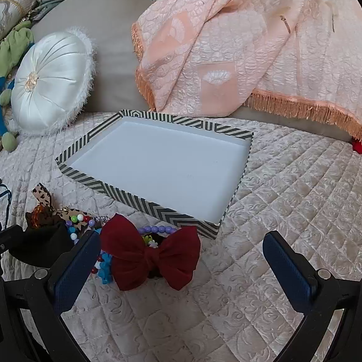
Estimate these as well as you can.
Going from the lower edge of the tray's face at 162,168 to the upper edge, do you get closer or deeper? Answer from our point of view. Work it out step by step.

Normal (right, down, forward): (-0.05, -0.71, -0.70)
Result: Deeper

